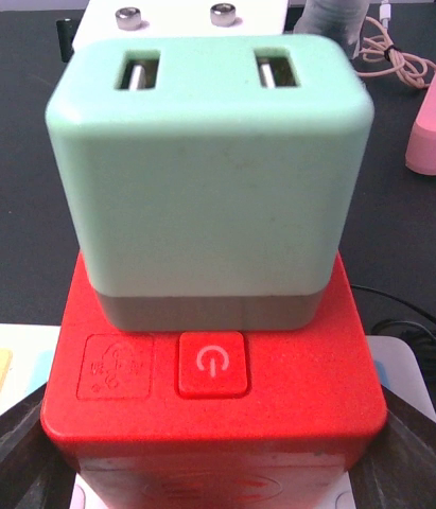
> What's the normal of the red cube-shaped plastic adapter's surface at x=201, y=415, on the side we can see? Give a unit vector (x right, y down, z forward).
x=0.01, y=-0.65, z=-0.76
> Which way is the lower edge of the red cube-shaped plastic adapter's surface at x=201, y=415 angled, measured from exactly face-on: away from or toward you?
Toward.
